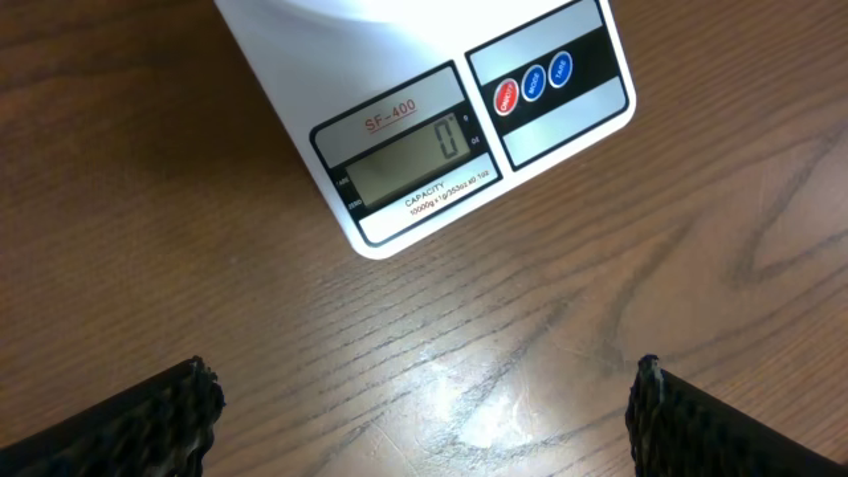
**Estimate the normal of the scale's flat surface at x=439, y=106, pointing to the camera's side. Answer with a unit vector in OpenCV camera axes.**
[0.24, 0.19, -0.95]

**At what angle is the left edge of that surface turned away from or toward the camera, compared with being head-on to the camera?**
toward the camera by 16°

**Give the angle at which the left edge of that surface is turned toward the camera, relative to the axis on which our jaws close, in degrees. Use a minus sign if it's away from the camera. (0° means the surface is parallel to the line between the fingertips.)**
14

